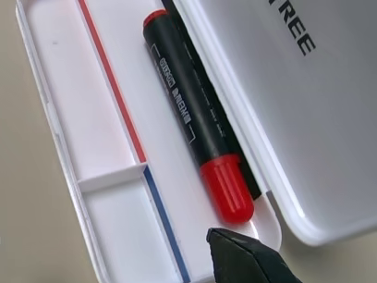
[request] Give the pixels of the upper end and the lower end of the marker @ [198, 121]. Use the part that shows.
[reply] [149, 14] and [244, 223]
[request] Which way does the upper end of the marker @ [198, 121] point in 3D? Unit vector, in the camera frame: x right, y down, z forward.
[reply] [-0.38, -0.85, 0.37]
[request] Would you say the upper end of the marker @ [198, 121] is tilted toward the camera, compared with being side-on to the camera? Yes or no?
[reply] No
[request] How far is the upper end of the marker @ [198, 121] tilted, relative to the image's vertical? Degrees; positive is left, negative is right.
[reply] 24
